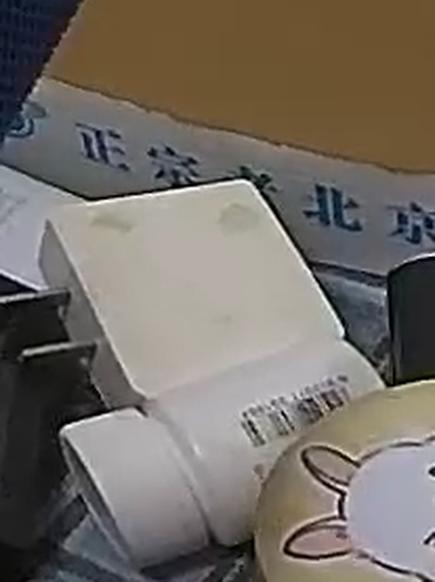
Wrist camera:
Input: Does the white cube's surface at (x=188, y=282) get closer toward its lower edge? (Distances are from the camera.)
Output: yes
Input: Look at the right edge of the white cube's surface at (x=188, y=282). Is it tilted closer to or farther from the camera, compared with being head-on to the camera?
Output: farther from the camera
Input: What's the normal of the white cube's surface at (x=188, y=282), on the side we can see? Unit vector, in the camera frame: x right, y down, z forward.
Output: (0.16, -0.53, -0.83)
